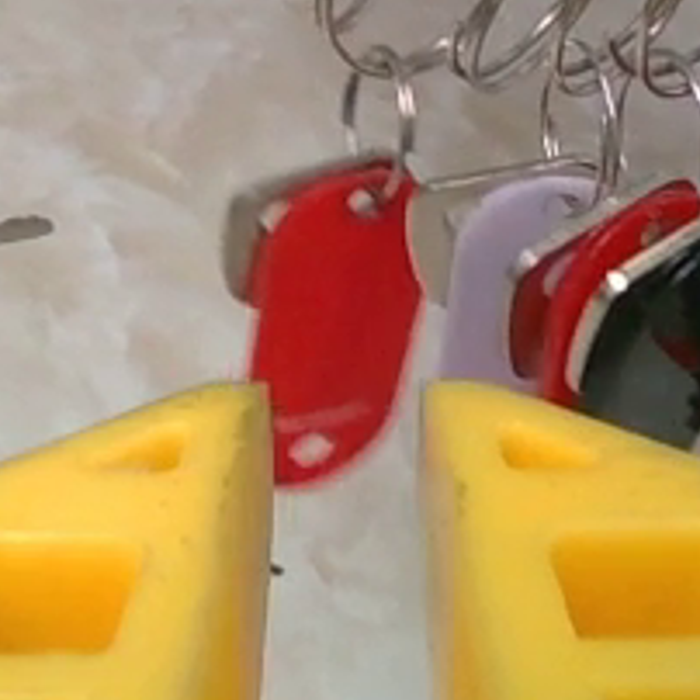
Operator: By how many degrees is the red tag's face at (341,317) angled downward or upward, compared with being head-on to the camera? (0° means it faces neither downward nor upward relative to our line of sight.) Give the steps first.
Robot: Normal (right, down, forward): [0.32, 0.61, -0.72]
Result: 39 degrees downward
